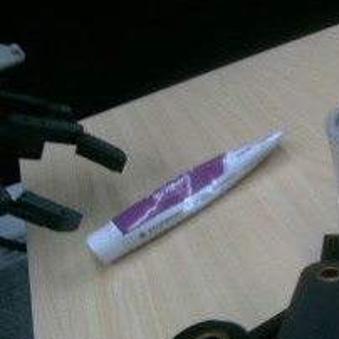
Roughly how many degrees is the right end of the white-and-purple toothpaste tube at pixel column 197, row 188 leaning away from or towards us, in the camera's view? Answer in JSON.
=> {"direction": "away", "degrees": 7}
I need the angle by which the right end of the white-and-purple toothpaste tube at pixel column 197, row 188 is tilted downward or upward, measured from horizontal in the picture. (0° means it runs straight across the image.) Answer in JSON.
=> {"direction": "up", "degrees": 32}
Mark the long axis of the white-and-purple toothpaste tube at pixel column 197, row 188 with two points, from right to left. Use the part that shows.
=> column 284, row 134 and column 94, row 253
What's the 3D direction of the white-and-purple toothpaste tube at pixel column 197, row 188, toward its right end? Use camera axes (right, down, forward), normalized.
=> (0.83, -0.55, 0.08)
